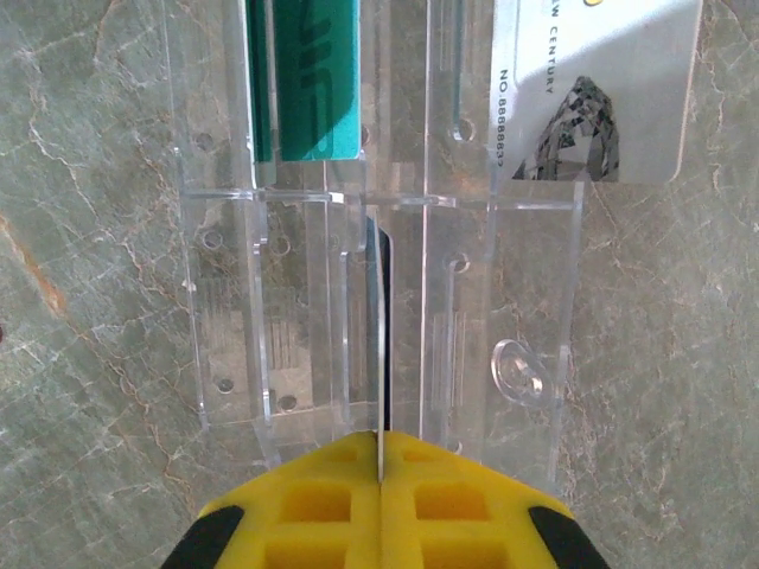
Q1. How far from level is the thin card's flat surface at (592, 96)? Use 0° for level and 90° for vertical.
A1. 77°

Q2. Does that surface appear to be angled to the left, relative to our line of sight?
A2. yes

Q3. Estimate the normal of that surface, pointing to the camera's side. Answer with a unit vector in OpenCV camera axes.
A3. x=-0.89, y=0.11, z=-0.44

